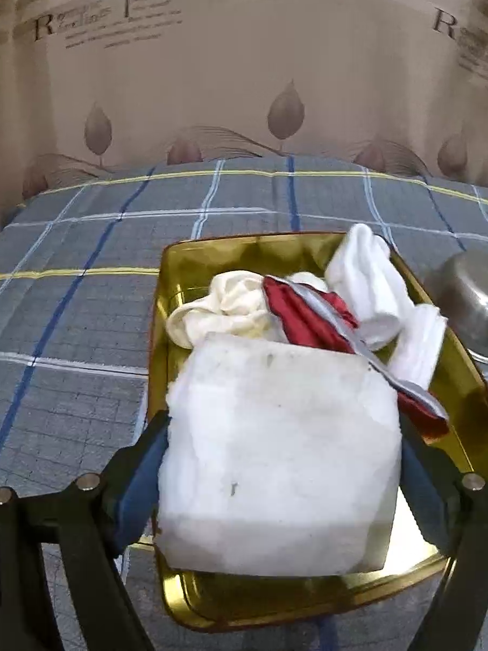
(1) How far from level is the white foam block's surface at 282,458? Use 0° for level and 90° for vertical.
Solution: 21 deg
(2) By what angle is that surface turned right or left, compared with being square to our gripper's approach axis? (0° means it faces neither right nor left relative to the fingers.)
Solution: 10 deg right
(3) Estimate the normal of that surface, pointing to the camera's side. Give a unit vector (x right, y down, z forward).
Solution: [0.06, -0.36, -0.93]
